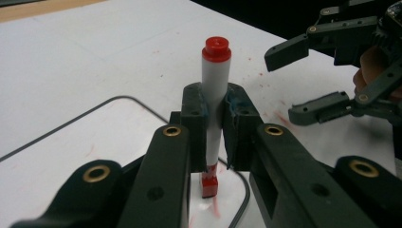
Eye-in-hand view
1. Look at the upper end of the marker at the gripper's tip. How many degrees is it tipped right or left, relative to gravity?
Left by 12°
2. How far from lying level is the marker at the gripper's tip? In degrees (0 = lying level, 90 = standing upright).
75°
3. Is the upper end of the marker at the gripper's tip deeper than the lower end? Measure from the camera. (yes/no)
No
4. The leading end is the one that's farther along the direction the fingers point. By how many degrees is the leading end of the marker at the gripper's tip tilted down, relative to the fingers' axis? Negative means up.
74
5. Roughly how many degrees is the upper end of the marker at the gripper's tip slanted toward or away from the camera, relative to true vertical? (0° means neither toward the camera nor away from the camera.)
Away by 9°
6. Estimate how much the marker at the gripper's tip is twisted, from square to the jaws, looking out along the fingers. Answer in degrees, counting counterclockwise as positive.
0
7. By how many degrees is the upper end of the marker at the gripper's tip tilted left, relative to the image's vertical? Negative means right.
-3
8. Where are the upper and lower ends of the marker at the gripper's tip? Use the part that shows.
(x=217, y=36) and (x=210, y=197)
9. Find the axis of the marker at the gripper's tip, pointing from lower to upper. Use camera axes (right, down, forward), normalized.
(0.00, -0.83, -0.56)
